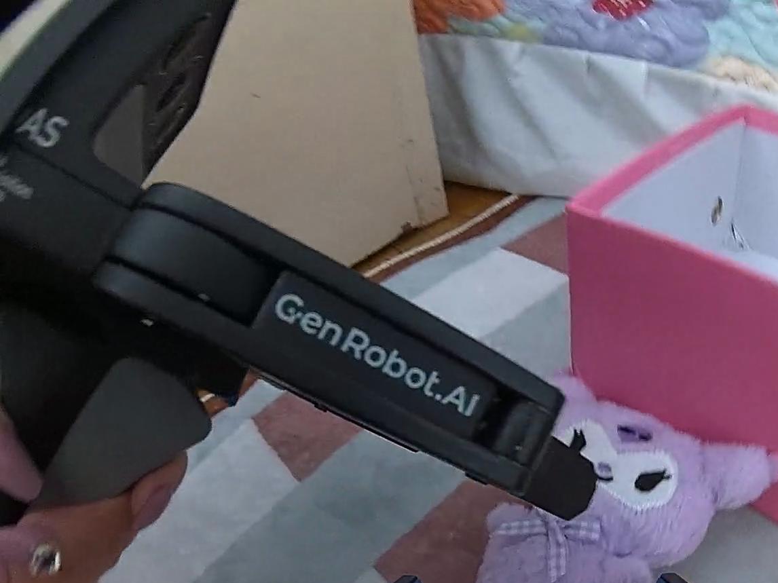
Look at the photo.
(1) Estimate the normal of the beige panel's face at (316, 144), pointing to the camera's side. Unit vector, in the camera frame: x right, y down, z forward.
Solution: x=0.58, y=0.30, z=-0.76
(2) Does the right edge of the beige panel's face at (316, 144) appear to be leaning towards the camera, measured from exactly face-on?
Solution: no
